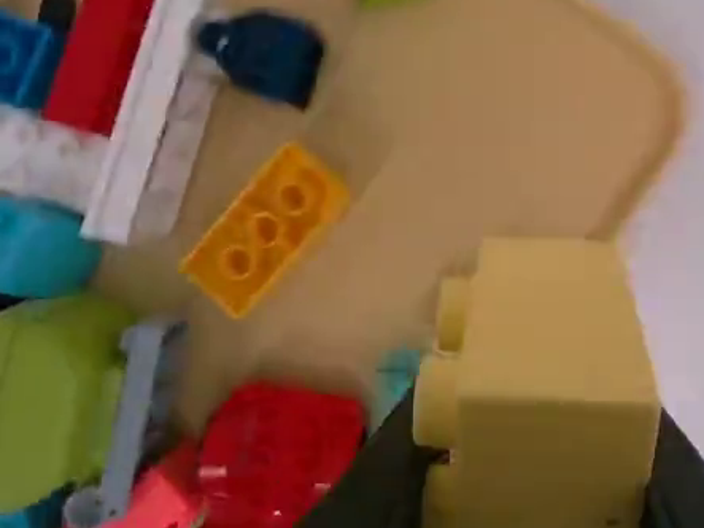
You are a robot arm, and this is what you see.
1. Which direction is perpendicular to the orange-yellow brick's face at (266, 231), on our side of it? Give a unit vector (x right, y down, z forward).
[-0.24, 0.10, -0.96]
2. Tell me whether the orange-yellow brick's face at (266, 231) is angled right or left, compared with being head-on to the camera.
Left
